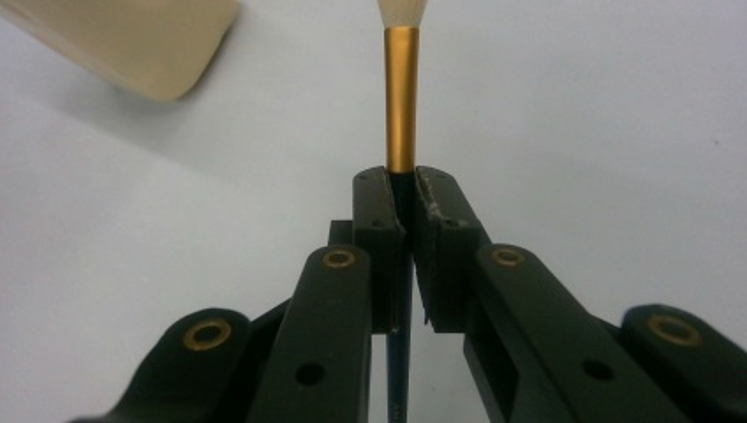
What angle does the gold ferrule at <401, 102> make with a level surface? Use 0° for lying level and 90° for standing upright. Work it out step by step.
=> Ends: upper <404, 27>; lower <398, 171>
Axis, lower to upper (right, down, forward): (0.02, -0.95, -0.32)
Up: (-0.23, -0.26, -0.94)
Result: 33 degrees.
